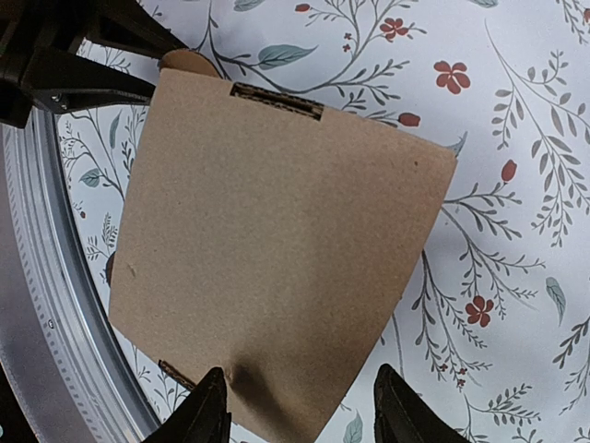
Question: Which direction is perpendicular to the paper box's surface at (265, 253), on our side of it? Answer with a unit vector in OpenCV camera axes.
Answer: x=-0.36, y=0.08, z=-0.93

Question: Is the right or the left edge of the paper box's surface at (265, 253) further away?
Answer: Left

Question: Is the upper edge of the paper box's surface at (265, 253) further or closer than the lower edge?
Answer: Closer

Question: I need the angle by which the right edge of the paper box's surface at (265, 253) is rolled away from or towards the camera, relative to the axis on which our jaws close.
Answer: 21 degrees towards

